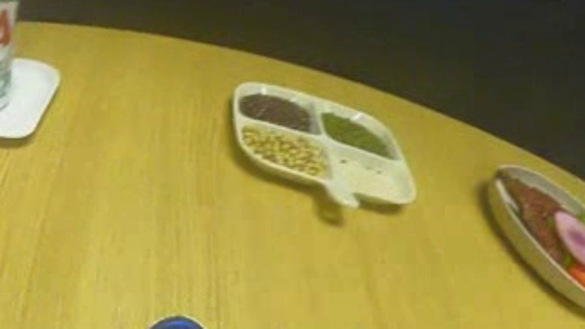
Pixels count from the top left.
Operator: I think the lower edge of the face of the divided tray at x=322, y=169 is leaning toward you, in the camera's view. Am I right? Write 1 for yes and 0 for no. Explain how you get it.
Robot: Normal (right, down, forward): (0.42, -0.75, -0.51)
Result: 1
